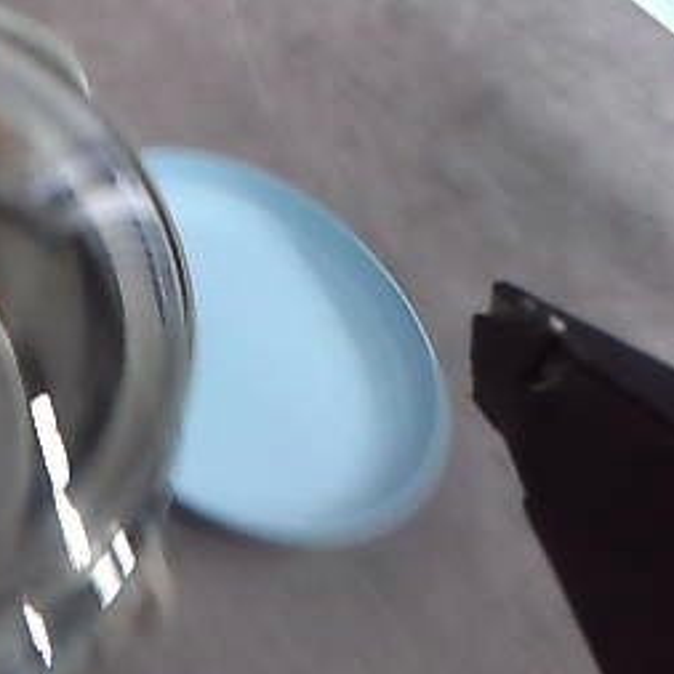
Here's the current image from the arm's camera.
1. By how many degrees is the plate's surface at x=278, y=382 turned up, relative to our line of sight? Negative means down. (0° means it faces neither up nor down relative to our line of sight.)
36
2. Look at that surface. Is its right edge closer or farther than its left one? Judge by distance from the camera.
farther
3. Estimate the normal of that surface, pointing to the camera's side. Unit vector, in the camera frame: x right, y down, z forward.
x=0.44, y=-0.57, z=-0.69
